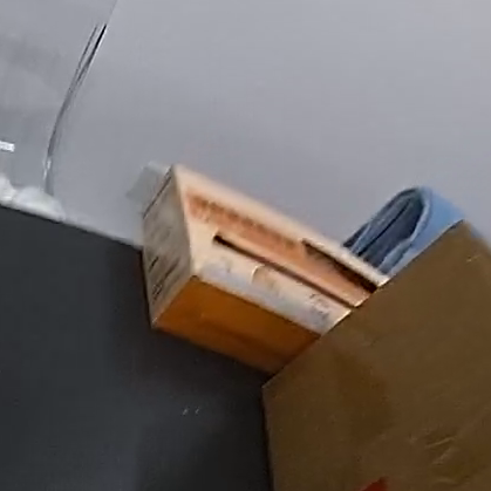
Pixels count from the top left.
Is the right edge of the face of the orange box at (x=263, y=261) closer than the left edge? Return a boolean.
false
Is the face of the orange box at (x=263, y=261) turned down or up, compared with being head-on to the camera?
up
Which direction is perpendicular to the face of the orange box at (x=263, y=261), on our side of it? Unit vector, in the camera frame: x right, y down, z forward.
(0.56, -0.65, -0.51)
